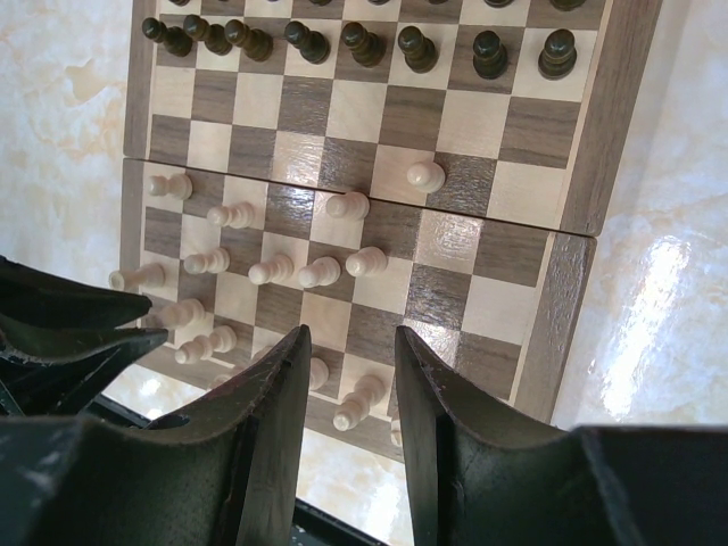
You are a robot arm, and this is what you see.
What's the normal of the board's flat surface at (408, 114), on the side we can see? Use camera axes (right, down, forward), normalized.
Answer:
x=-0.35, y=0.12, z=-0.93
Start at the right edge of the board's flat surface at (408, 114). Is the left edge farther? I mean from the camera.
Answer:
yes
